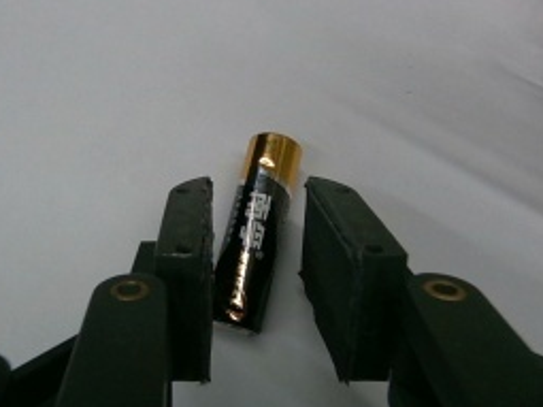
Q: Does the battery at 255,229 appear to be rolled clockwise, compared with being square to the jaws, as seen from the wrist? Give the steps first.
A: Ends: upper 279,134; lower 230,326
Axis, lower to upper (right, down, forward): x=0.22, y=-0.91, z=0.35
Fingers: x=-0.11, y=-0.34, z=0.93
Result: Yes.
